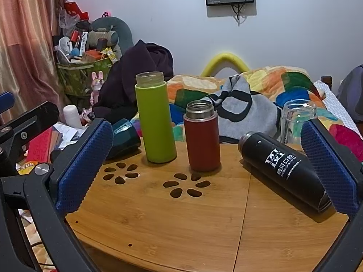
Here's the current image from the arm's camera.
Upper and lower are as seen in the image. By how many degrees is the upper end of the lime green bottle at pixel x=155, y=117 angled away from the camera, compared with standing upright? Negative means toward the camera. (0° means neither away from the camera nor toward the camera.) 0
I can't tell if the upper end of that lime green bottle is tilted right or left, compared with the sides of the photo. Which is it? left
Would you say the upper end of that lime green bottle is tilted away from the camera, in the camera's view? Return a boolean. false
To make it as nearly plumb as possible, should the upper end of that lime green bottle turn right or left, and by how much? turn it 1° right
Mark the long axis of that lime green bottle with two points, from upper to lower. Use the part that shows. x=148, y=72 and x=162, y=163
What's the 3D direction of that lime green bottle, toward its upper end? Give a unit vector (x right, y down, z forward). (-0.11, -0.89, -0.44)
